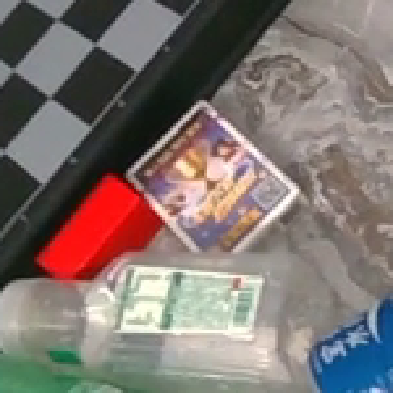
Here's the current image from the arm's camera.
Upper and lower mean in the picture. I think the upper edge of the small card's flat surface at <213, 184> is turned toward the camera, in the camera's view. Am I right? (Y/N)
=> N
